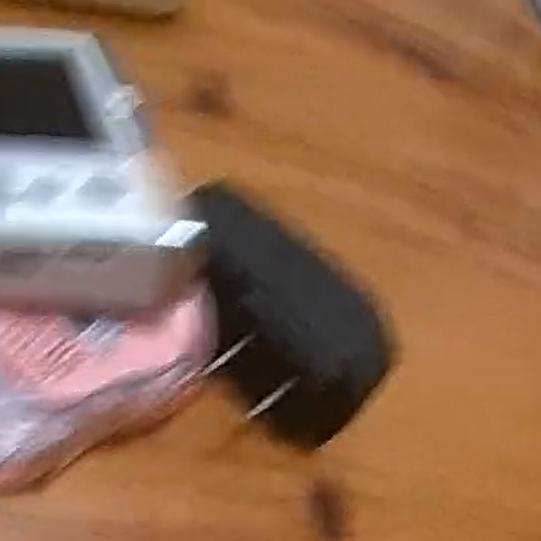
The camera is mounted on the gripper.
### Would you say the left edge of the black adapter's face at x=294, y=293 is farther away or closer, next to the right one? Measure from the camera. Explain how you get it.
Normal (right, down, forward): [0.41, -0.62, -0.66]
Result: Closer.

